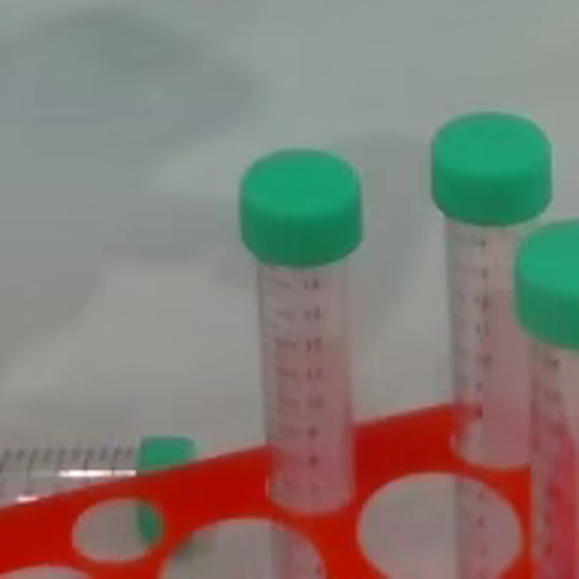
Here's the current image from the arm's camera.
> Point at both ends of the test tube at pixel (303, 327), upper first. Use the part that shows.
(293, 151) and (314, 514)
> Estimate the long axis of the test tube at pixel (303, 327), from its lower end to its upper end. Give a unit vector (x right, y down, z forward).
(-0.04, -0.76, -0.65)
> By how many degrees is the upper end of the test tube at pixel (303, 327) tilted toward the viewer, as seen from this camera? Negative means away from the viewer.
42
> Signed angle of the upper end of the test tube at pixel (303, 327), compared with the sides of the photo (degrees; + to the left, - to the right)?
3
